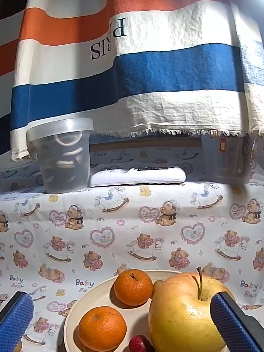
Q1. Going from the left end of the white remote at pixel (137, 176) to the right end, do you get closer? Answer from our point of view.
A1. Yes.

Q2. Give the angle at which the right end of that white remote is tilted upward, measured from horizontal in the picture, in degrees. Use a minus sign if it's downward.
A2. 2

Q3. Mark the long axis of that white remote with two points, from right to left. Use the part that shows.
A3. (186, 175) and (89, 179)

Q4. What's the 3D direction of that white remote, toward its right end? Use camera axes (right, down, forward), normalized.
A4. [0.98, -0.05, -0.22]

